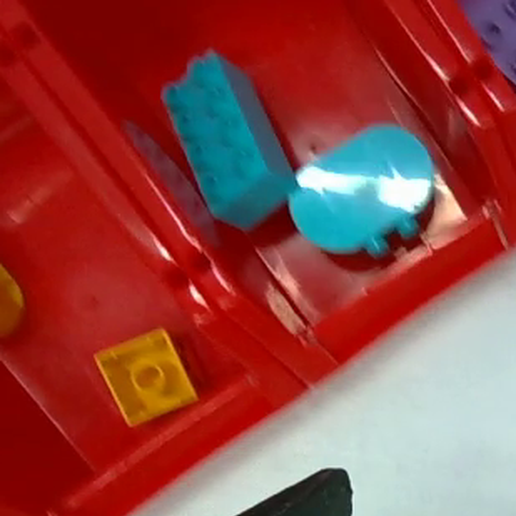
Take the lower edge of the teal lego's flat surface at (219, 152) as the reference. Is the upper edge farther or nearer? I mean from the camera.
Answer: farther
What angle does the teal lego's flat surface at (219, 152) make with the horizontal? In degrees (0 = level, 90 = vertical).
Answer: 21 degrees
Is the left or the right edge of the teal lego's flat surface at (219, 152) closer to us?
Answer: the right edge
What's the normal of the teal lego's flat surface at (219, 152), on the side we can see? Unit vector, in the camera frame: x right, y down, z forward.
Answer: (-0.53, -0.30, -0.80)
